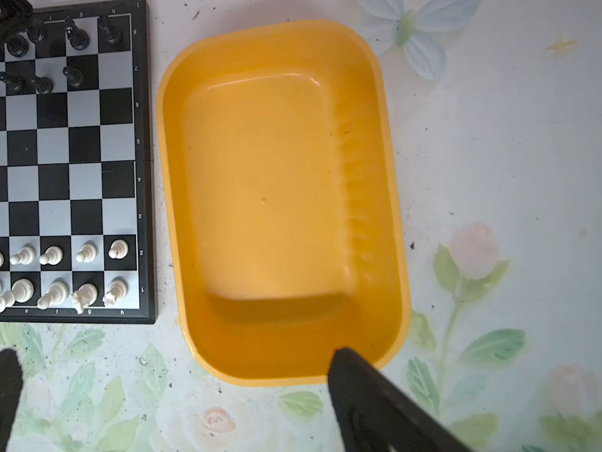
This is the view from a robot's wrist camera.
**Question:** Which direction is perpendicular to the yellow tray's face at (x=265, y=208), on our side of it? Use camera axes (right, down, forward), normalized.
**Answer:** (0.26, 0.12, -0.96)

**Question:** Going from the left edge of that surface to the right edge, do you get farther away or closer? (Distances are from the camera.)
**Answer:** Farther away

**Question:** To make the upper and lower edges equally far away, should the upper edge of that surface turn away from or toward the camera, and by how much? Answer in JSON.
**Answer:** {"turn": "away", "degrees": 4}

